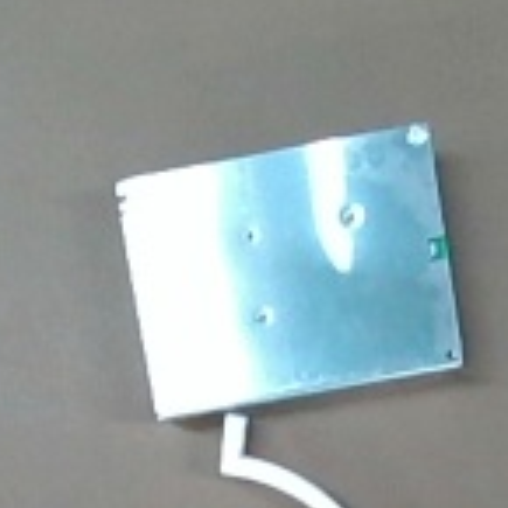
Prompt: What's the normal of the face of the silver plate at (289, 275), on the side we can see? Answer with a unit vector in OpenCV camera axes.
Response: x=-0.04, y=-0.10, z=-0.99

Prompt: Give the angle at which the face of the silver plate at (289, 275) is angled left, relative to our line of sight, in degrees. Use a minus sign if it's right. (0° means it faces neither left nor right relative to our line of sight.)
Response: 1

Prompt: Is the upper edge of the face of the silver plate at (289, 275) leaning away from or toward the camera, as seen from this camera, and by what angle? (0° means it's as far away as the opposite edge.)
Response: Away from the camera by 5 degrees

